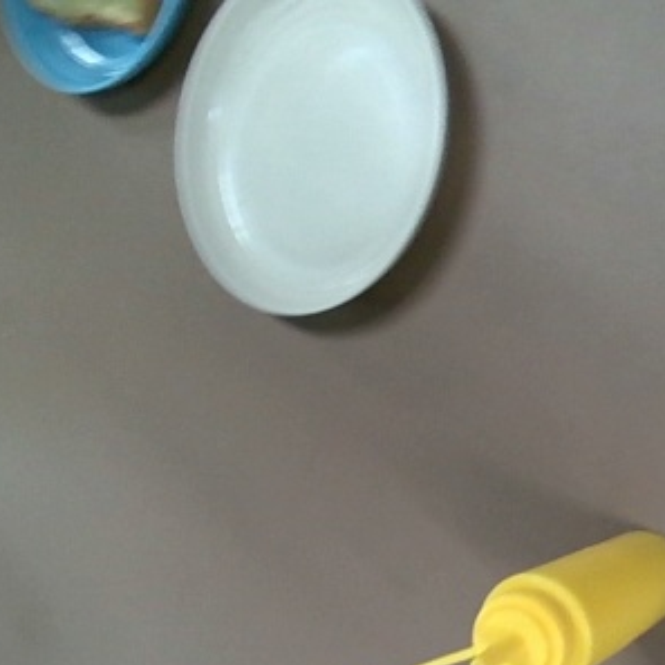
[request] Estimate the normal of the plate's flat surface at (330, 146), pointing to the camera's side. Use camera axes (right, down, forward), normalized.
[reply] [-0.64, -0.07, -0.77]
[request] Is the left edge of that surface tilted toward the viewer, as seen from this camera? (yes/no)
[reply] no
